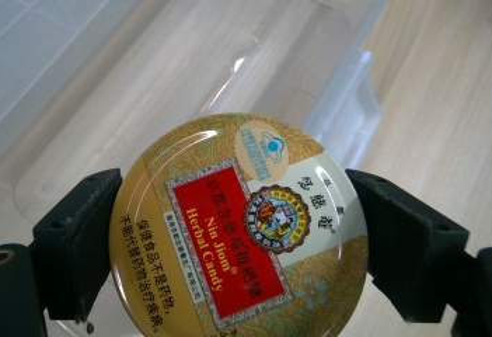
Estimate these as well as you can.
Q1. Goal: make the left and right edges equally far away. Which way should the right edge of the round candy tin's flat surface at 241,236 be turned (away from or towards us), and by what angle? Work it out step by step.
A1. Normal (right, down, forward): x=0.11, y=-0.21, z=-0.97
Result: turn it 6° towards us

